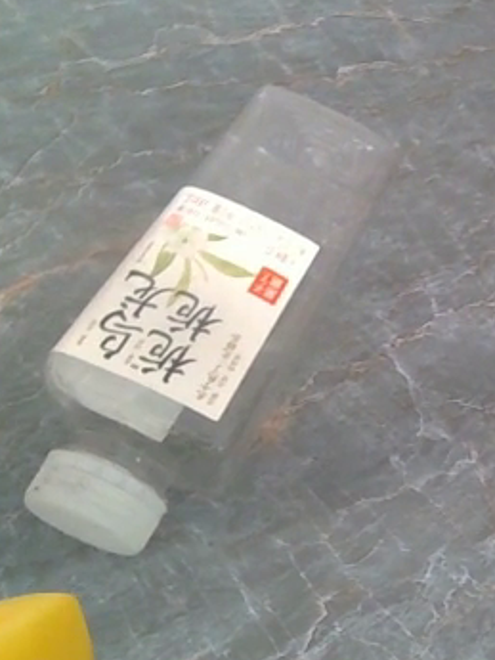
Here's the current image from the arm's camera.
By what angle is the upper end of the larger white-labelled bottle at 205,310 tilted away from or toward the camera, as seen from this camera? 28 degrees away
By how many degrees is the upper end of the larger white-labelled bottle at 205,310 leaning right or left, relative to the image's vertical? 32 degrees right
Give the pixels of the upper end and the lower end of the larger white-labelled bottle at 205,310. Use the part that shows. 336,104 and 66,532
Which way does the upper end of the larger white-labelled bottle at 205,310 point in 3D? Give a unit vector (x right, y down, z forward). [0.45, -0.78, 0.43]
